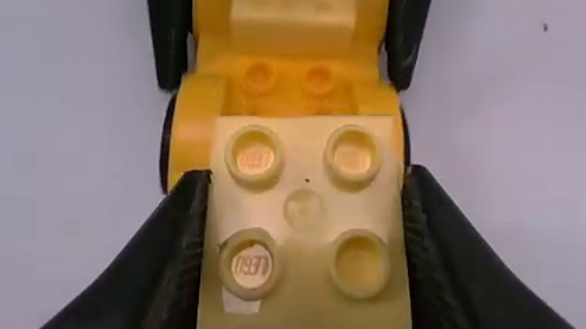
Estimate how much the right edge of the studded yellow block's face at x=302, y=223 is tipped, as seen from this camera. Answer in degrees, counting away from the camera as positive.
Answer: 1
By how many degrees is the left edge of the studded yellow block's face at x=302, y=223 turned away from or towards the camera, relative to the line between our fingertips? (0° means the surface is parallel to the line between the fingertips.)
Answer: Towards by 2 degrees
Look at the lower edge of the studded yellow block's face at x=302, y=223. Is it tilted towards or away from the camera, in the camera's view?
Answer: Towards
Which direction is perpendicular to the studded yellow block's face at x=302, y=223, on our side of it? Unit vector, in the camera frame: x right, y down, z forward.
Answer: (0.00, -0.24, -0.97)
